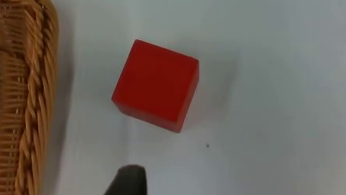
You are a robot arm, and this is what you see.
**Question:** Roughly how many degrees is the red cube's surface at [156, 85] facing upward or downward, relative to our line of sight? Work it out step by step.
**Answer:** Normal (right, down, forward): x=-0.06, y=-0.25, z=-0.97
Result: Upward by 16 deg.

